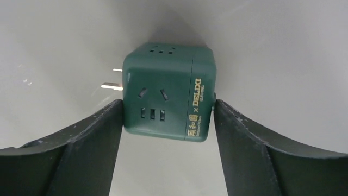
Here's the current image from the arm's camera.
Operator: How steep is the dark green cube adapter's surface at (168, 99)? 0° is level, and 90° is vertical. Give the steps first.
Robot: Normal (right, down, forward): x=-0.11, y=0.34, z=-0.94
Up: x=-0.11, y=0.42, z=-0.90
Result: 5°
